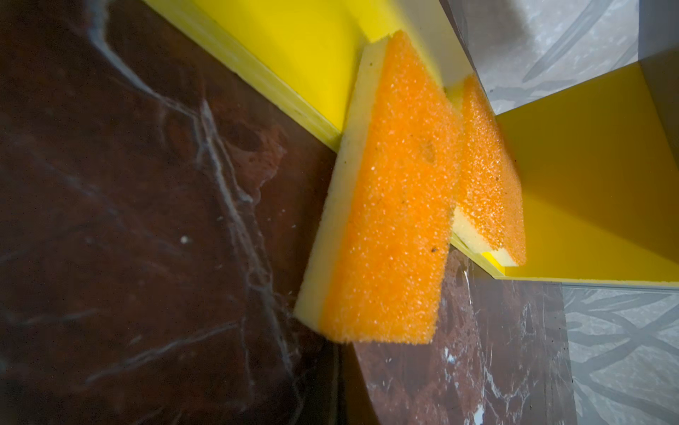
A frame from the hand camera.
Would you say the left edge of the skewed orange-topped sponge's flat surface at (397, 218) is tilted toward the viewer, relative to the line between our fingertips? Yep
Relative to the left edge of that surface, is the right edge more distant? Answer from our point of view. Yep
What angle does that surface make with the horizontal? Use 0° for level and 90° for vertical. 7 degrees
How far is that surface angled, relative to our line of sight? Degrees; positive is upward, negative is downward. 3
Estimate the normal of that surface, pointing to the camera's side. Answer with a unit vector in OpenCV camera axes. [0.62, -0.05, -0.78]
